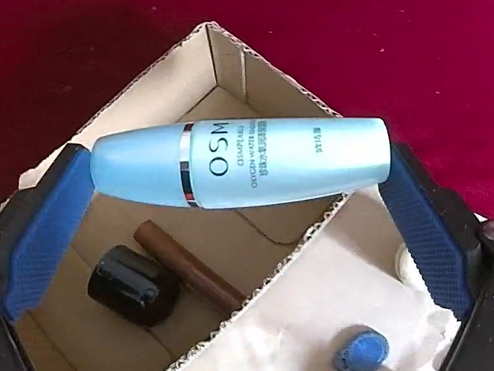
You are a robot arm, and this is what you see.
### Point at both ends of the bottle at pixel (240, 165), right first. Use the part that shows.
(390, 153) and (90, 164)

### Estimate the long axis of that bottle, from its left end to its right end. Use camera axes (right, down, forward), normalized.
x=1.00, y=-0.04, z=-0.03

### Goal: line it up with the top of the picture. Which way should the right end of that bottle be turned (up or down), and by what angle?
turn it 2 deg down

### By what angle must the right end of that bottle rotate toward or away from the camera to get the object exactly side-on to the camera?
turn it 3 deg away from the camera

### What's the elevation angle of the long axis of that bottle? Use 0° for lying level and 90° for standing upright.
0 deg

